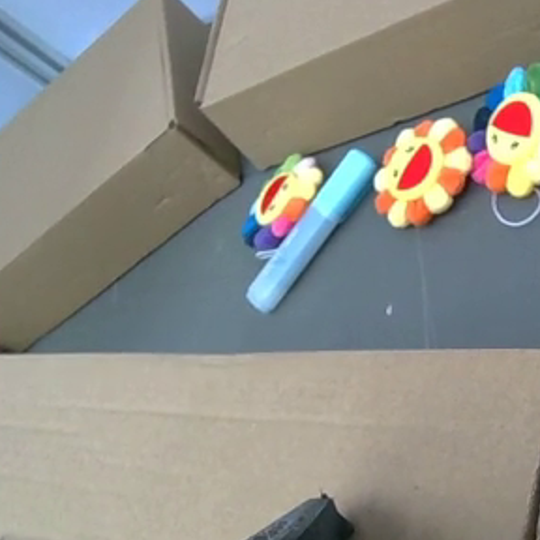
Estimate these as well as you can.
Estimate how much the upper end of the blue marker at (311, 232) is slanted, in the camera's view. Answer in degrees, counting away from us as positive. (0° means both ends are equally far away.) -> -4
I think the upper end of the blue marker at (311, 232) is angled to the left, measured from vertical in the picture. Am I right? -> no
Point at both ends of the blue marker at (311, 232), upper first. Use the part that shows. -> (368, 156) and (256, 308)
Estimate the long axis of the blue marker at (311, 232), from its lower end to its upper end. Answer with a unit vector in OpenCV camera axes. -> [0.58, -0.80, -0.14]
